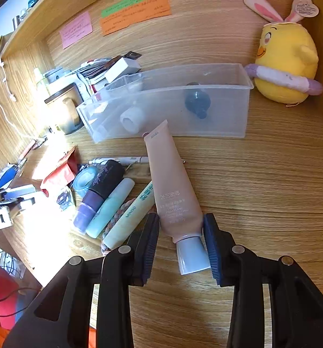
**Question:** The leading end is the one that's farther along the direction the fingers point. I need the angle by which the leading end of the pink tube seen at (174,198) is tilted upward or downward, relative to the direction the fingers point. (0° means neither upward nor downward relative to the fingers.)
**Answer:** Up by 41 deg.

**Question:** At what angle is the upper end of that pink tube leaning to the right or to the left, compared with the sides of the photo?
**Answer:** Left by 17 deg.

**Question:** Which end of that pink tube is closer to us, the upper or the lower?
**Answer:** Lower.

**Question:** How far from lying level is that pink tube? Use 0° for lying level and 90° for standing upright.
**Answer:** 10 deg.

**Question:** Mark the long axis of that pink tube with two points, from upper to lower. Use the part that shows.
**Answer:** (153,123) and (197,271)

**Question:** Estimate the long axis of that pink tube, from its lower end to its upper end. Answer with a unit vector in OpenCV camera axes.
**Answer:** [-0.21, -0.78, 0.59]

